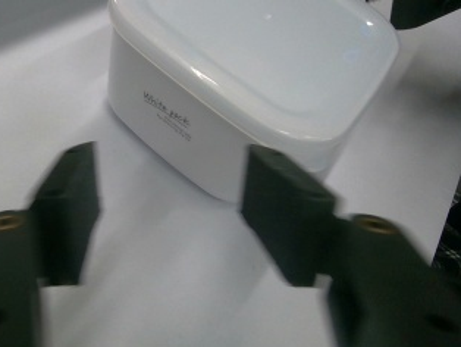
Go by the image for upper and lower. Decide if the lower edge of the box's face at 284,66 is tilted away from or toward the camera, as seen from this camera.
Toward the camera

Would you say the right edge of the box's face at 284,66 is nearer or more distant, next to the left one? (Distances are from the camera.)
More distant

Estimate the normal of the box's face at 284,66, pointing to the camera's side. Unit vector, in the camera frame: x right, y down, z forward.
(0.39, -0.51, -0.77)

